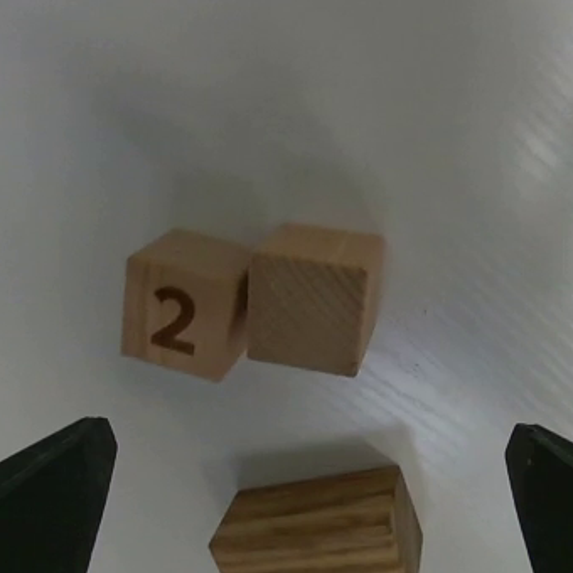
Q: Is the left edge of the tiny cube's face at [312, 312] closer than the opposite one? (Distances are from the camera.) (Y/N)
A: N
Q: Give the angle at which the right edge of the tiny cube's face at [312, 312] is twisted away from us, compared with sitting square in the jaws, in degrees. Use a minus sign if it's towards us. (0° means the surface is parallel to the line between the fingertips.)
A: -13
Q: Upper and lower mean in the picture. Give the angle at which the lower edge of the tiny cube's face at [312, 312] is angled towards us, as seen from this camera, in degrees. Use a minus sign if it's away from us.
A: -21
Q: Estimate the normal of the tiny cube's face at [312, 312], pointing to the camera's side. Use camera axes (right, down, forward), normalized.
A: [-0.26, 0.31, -0.92]
